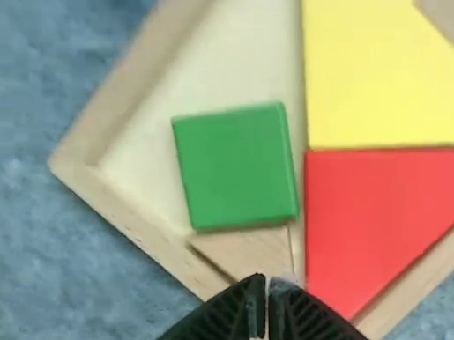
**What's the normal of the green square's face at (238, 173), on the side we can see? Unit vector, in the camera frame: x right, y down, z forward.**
[-0.23, 0.08, -0.97]

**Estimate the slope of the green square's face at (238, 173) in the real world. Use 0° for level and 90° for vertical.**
3°

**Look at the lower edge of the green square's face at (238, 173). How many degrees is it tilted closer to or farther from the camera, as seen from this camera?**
5° farther from the camera

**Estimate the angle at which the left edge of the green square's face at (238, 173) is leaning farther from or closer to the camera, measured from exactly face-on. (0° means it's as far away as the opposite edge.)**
11° farther from the camera

